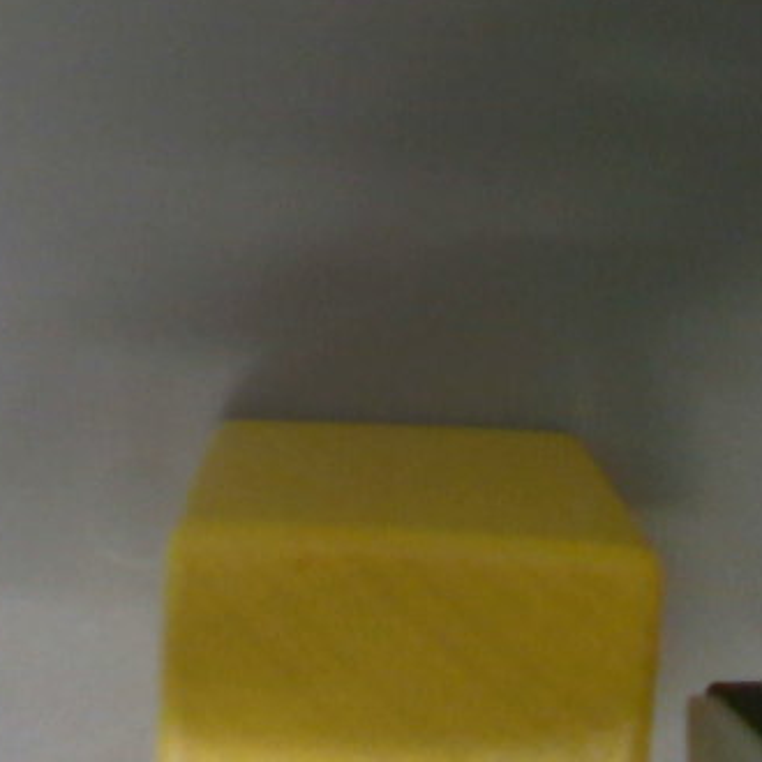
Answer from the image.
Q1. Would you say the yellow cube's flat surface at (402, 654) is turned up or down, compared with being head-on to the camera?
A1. down

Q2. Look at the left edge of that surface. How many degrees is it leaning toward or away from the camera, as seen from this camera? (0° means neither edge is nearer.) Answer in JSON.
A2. {"direction": "toward", "degrees": 4}

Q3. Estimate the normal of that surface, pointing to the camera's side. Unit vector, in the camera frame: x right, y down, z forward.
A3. [0.06, 0.08, -1.00]

